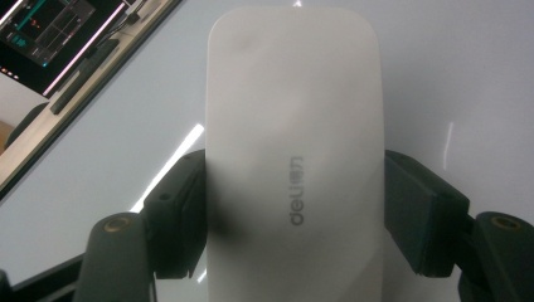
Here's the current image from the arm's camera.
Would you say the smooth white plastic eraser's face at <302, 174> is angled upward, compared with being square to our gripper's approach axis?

yes

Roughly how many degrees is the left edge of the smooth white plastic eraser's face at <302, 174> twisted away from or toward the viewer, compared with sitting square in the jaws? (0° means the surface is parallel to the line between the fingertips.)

0 deg

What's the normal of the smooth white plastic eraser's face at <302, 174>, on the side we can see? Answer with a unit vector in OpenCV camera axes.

x=0.00, y=-0.07, z=-1.00

